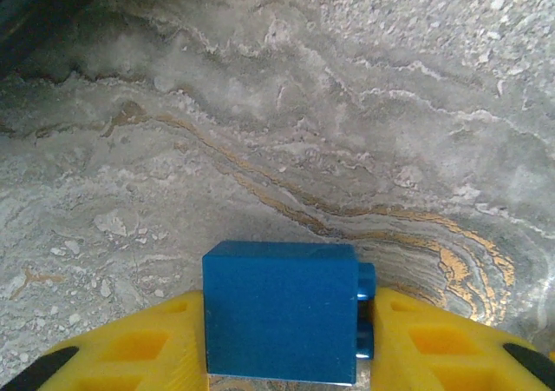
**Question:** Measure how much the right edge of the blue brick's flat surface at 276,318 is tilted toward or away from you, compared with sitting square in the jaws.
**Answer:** 7° toward me

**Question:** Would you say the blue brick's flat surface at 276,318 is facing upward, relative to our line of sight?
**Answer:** no

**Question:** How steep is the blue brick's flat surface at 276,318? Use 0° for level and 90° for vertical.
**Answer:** 1°

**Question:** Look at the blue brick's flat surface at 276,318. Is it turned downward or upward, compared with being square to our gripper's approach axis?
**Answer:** upward

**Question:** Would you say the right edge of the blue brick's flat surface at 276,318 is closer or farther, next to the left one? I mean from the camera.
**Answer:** closer

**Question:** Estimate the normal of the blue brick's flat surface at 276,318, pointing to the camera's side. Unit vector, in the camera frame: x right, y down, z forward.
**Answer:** (-0.15, 0.09, -0.98)

